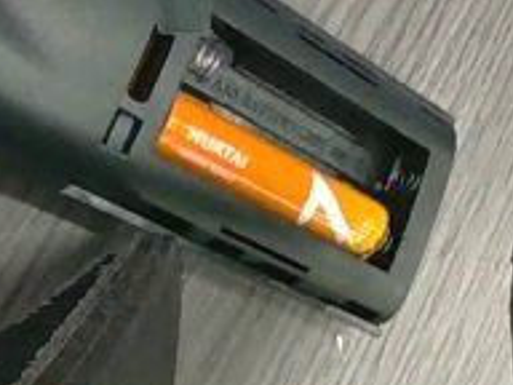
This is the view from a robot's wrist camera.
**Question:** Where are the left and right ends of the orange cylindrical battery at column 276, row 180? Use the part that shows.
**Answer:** column 163, row 120 and column 387, row 239

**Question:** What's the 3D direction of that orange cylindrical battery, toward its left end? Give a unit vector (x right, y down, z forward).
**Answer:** (-0.76, -0.40, -0.51)

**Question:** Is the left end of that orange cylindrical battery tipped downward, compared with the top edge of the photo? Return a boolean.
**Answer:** False

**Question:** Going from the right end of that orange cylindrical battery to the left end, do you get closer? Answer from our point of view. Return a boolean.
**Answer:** True

